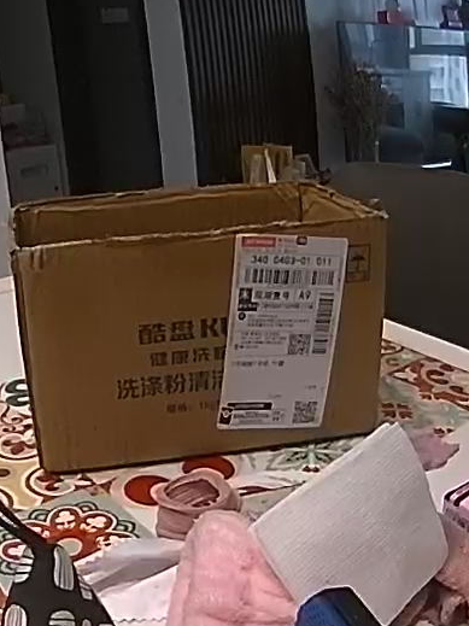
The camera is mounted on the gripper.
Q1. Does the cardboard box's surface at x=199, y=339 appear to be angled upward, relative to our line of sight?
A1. nope

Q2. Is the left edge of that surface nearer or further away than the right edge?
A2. nearer

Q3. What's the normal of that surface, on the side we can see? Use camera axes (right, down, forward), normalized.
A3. x=0.27, y=0.33, z=-0.91

